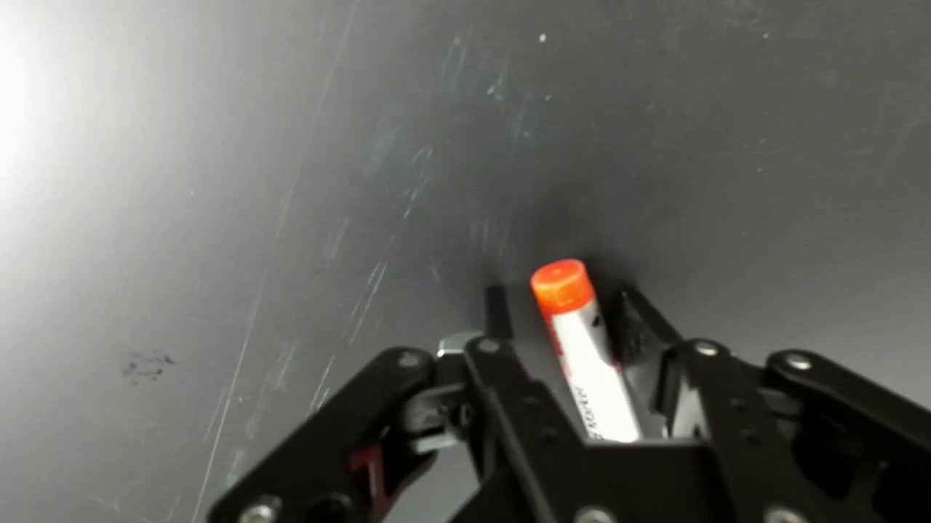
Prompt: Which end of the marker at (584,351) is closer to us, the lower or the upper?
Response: Upper

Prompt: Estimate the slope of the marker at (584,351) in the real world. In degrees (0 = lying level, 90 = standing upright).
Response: 5°

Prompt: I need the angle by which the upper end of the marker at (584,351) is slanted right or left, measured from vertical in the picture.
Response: 20° left

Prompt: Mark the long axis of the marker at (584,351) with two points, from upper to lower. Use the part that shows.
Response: (552,262) and (619,446)

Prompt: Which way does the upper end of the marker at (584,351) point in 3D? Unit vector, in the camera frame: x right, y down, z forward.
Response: (-0.37, -0.89, -0.26)

